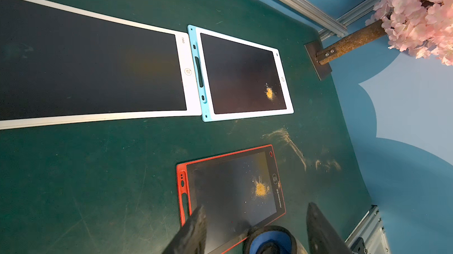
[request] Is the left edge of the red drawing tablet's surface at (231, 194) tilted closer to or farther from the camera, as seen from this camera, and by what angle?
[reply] 34° closer.
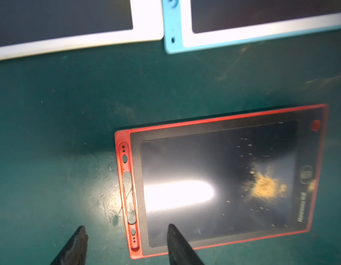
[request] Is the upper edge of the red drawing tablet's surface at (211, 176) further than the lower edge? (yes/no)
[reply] No.
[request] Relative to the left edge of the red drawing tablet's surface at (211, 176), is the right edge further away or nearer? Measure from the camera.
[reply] Further away.
